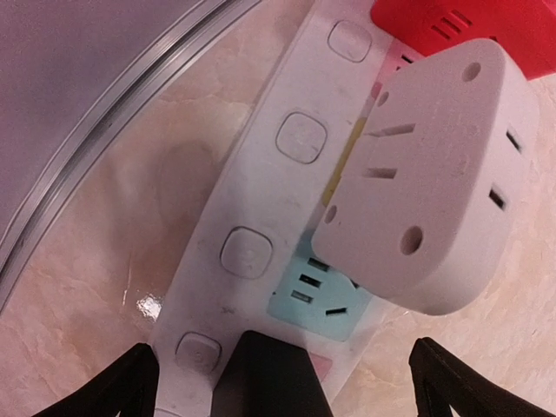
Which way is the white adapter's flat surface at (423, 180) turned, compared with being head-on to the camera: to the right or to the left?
left
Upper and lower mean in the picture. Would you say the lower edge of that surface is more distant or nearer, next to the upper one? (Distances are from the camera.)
nearer
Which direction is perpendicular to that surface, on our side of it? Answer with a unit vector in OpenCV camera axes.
[-0.86, -0.42, -0.28]
